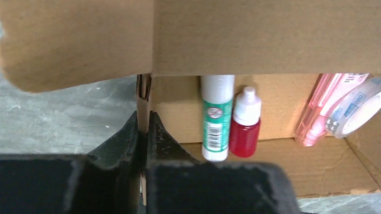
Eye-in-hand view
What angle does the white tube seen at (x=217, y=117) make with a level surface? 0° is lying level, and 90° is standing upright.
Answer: 3°.
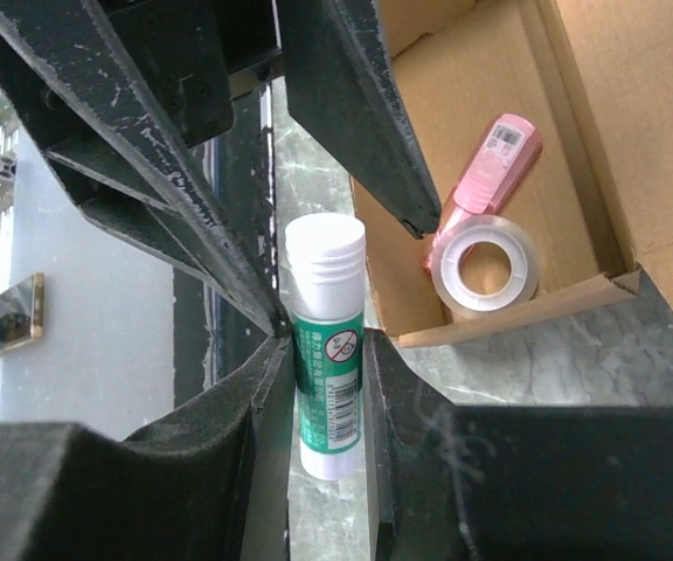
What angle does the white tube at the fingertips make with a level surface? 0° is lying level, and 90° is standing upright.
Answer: 29°.
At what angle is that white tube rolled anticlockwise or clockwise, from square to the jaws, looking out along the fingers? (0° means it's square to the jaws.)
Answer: Clockwise by 2°.
